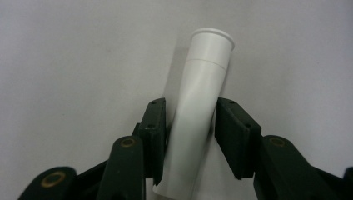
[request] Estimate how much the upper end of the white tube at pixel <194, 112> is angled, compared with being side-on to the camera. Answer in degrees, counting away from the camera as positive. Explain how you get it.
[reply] Ends: upper <215, 29>; lower <173, 199>
Axis, lower to upper (right, down, forward): (0.25, -0.96, 0.14)
Result: 7
